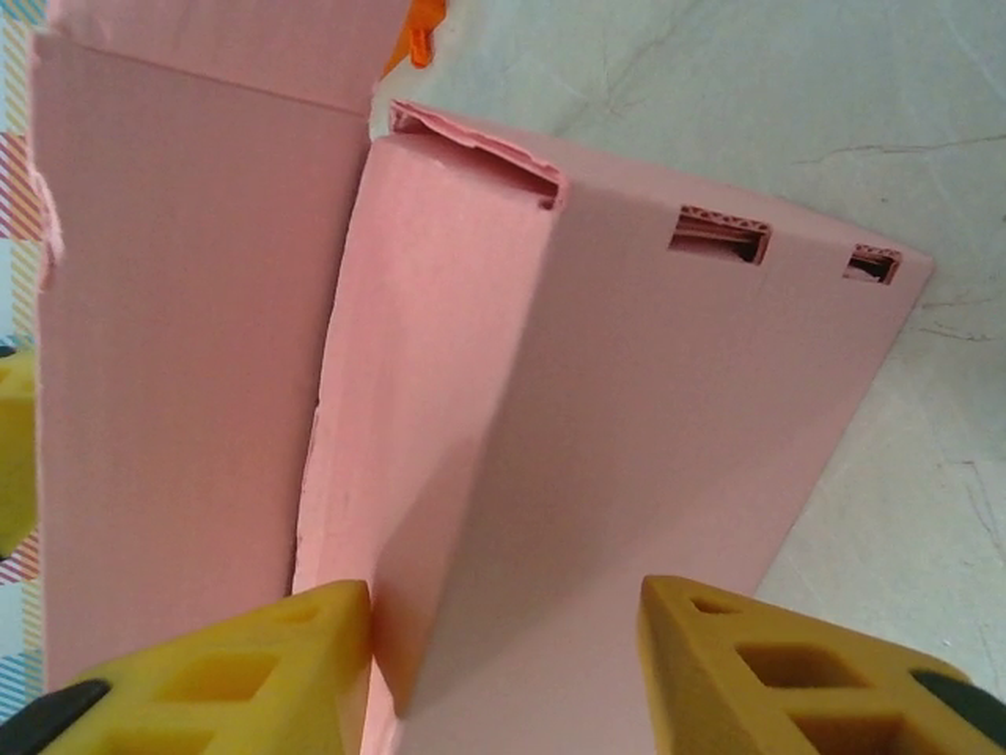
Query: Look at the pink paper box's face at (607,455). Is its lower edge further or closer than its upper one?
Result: Further.
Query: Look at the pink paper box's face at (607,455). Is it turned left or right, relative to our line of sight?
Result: Right.
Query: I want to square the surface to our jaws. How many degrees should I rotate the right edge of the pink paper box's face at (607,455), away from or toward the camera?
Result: Turn it toward the camera by 35 degrees.
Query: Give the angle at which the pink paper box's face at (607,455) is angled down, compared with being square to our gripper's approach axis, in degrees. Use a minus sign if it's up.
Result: 7
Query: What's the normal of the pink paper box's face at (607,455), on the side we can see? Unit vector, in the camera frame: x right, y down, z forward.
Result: [0.58, 0.44, -0.69]
